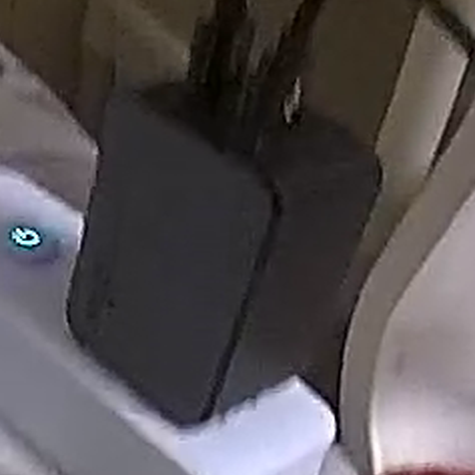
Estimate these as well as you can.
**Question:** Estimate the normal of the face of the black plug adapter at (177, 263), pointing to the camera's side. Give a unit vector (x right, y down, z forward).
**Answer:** x=-0.58, y=0.30, z=-0.76

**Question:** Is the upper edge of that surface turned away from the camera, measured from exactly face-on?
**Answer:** No

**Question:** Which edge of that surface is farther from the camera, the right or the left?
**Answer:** The left edge

